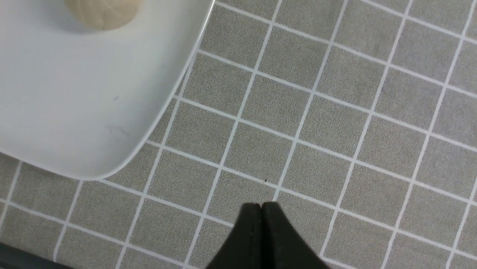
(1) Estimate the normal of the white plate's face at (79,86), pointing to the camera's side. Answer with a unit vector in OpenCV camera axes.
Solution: (0.02, -0.04, -1.00)
